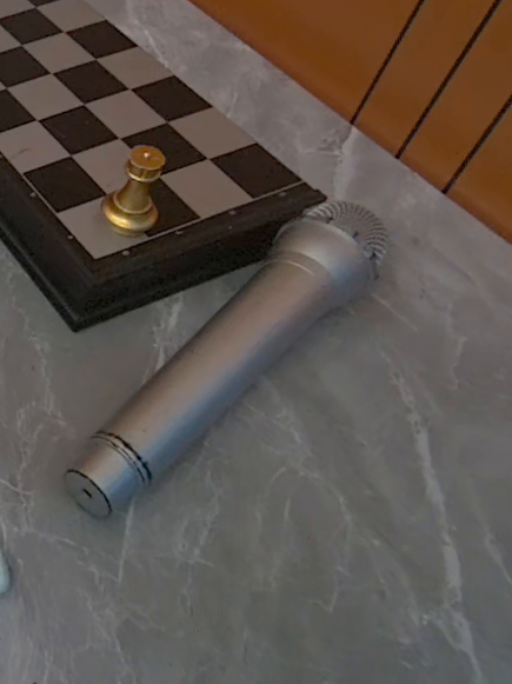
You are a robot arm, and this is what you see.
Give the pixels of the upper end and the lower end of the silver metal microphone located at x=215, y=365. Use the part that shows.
x=367, y=209 and x=80, y=505
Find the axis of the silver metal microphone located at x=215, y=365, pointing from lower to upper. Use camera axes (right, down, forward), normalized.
x=0.50, y=-0.58, z=0.64
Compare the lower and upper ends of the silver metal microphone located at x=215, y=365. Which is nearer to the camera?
the lower end
